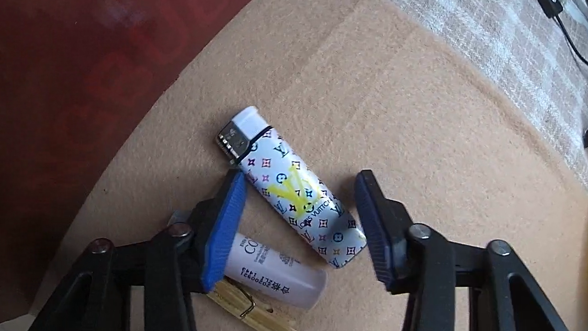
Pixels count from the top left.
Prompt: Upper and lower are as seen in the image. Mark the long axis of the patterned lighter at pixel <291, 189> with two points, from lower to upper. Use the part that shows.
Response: <355, 256> and <231, 119>

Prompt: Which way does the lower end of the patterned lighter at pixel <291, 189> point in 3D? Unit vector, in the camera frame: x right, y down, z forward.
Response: x=0.66, y=0.75, z=-0.01

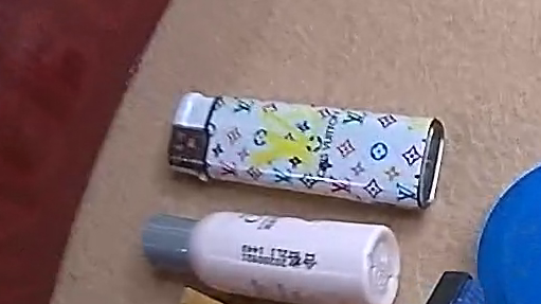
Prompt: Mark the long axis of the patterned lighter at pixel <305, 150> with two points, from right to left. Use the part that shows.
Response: <440, 170> and <171, 128>

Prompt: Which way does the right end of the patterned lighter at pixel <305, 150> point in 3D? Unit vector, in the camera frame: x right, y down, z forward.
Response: x=0.82, y=0.12, z=-0.56

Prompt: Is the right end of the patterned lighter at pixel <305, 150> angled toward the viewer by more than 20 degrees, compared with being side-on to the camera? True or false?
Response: true

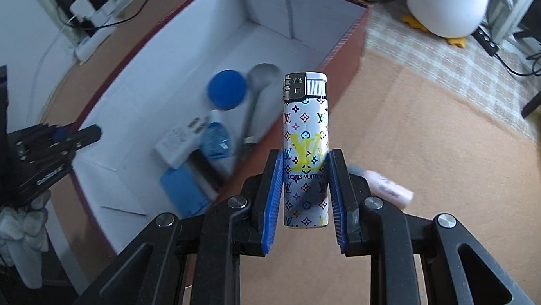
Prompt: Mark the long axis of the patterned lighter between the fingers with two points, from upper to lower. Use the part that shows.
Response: <304, 72> and <307, 227>

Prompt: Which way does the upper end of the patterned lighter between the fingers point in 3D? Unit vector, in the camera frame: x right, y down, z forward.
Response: x=0.00, y=-1.00, z=0.02

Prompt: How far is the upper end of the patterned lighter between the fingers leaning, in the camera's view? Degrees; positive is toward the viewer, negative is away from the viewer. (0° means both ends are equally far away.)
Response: -2

